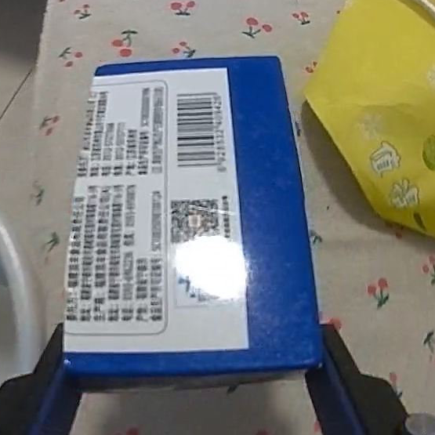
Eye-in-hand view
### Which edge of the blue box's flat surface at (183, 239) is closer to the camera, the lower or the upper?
Lower

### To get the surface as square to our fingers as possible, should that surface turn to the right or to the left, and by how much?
Turn it right by 3°

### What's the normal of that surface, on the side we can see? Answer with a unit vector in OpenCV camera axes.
(0.02, -0.44, -0.90)

